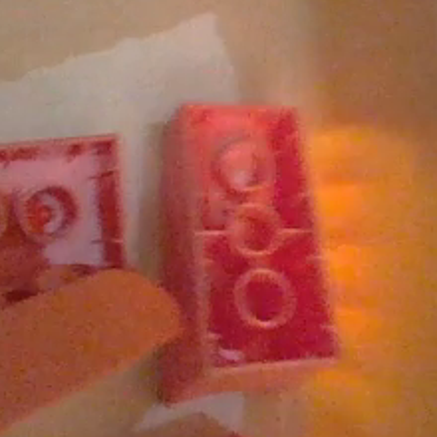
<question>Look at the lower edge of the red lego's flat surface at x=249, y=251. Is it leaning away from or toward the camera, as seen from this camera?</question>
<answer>Toward.</answer>
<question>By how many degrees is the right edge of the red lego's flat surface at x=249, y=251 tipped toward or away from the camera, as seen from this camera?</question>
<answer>18 degrees away.</answer>
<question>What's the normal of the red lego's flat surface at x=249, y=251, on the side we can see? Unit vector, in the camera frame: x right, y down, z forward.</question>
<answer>x=0.27, y=-0.25, z=-0.93</answer>
